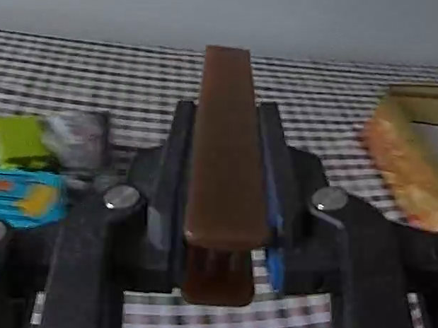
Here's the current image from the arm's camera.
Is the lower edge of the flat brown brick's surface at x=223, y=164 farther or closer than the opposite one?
Closer.
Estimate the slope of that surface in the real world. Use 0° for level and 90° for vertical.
7 degrees.
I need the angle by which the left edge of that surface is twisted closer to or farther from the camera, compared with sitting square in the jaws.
5 degrees closer.
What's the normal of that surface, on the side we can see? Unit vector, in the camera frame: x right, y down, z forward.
x=0.08, y=-0.73, z=-0.68
